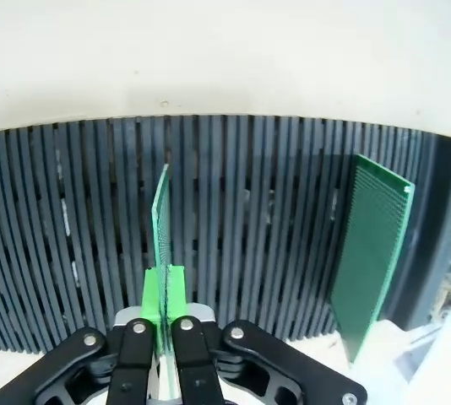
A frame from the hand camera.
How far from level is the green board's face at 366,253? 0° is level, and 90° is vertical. 76°.
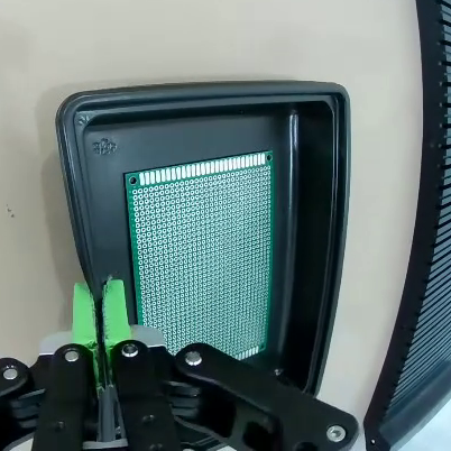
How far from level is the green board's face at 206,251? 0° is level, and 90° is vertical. 2°.
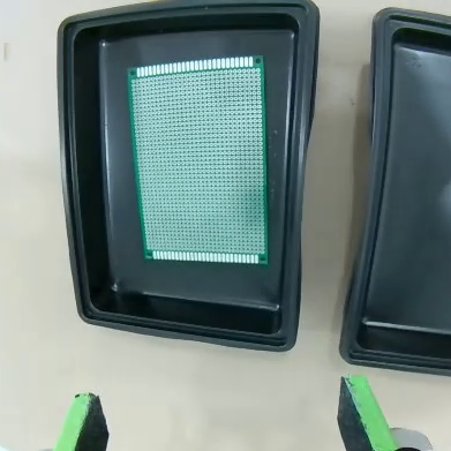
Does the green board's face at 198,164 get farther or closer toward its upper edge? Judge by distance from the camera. Closer.
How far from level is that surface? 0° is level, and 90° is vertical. 0°.
